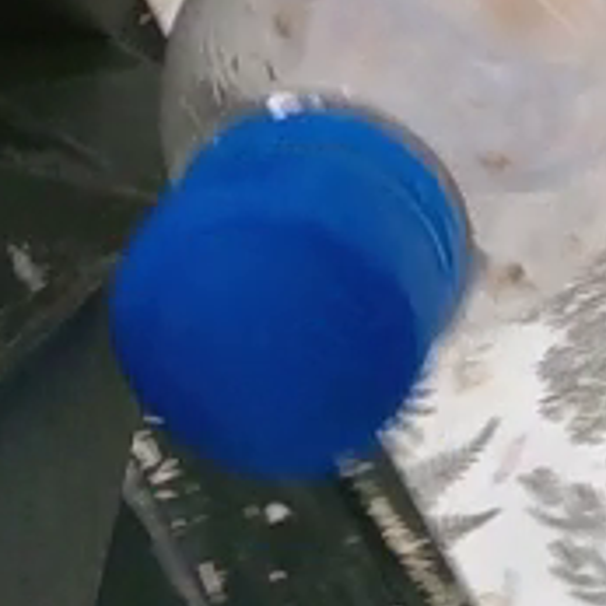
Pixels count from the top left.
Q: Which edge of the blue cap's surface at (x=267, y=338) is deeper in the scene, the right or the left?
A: left
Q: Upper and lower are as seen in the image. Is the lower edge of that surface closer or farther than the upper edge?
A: farther
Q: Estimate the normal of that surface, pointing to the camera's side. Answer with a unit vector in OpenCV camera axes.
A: [-0.27, 0.44, -0.86]
